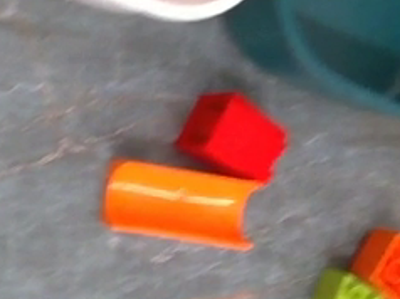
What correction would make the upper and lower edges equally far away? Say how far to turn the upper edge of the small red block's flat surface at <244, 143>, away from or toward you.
turn it 2° away from me

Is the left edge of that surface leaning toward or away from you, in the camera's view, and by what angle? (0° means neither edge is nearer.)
33° toward

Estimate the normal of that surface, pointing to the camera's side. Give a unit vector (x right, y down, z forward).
x=0.49, y=0.04, z=-0.87

